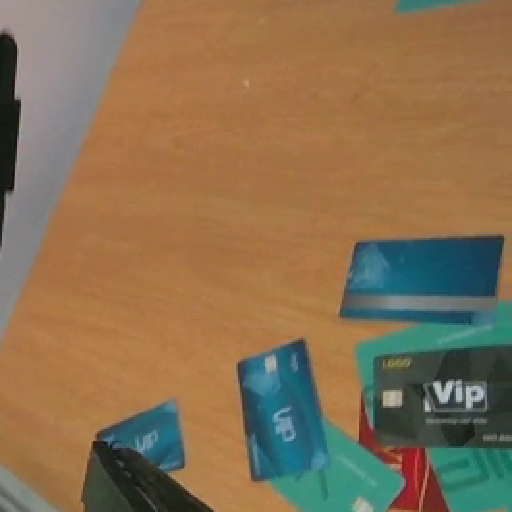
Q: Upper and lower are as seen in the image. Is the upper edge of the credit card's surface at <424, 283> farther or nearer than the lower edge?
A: farther
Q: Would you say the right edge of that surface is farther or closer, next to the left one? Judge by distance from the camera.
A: closer
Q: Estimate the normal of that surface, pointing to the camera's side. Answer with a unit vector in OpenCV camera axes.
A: (-0.61, -0.36, -0.71)
